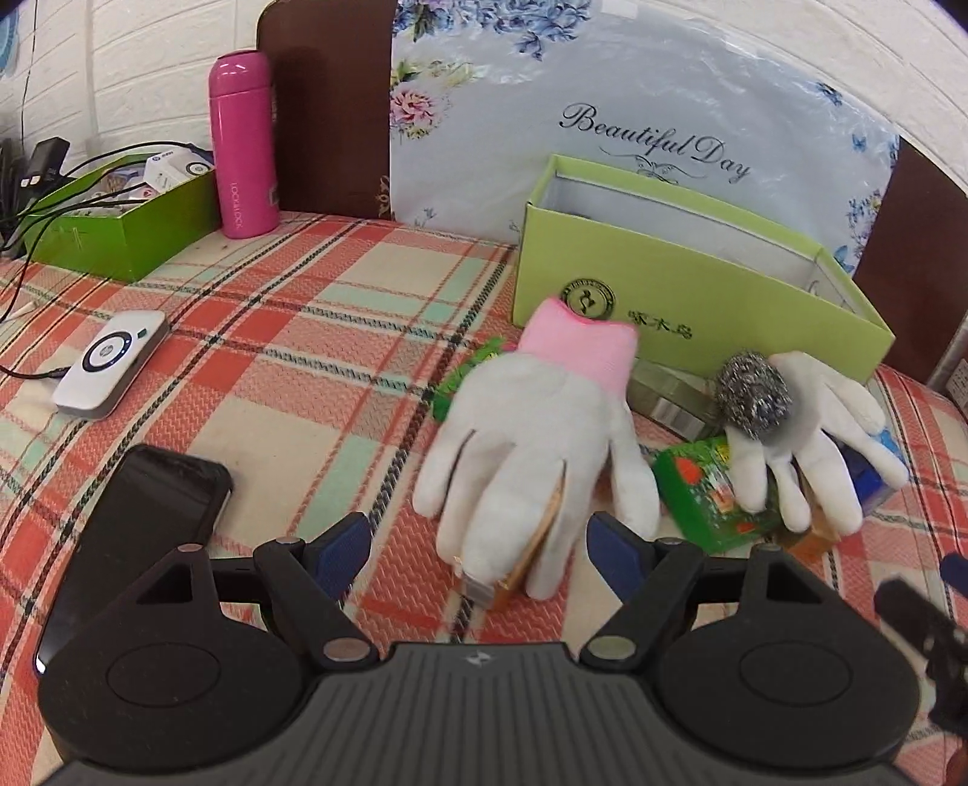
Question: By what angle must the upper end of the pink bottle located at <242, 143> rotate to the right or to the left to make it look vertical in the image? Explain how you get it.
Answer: Ends: upper <238, 51>; lower <253, 236>
Result: turn it 4 degrees to the right

